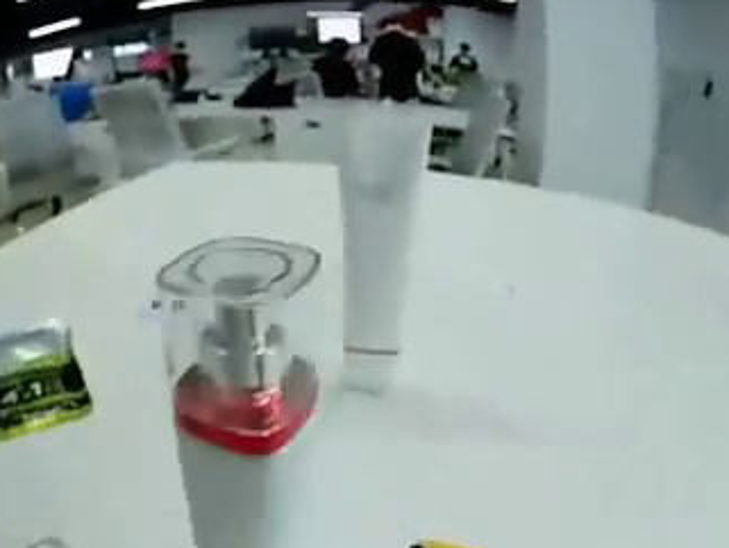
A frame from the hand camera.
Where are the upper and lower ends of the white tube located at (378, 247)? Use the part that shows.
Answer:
(379, 104) and (366, 390)
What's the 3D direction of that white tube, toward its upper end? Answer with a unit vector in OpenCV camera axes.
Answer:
x=0.06, y=-0.93, z=-0.36
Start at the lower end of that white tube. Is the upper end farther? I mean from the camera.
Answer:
No
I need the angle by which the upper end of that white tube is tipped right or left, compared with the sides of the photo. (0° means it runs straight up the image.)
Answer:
Right by 3°
